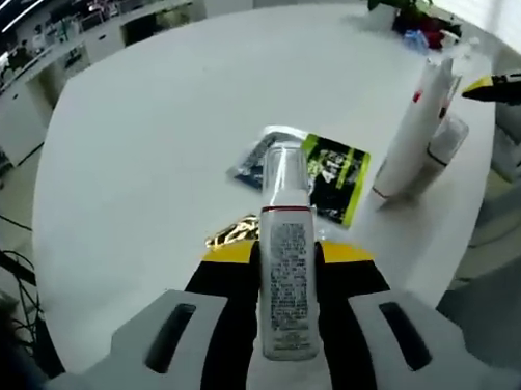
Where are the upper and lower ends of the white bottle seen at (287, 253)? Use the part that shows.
(286, 143) and (287, 360)
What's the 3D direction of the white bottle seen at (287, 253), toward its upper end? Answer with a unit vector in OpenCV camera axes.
(0.06, -0.88, 0.47)
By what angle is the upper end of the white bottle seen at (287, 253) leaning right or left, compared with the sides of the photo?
0 degrees
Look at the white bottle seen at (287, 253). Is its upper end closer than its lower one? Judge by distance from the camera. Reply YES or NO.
NO
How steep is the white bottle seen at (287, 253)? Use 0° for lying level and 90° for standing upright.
3 degrees
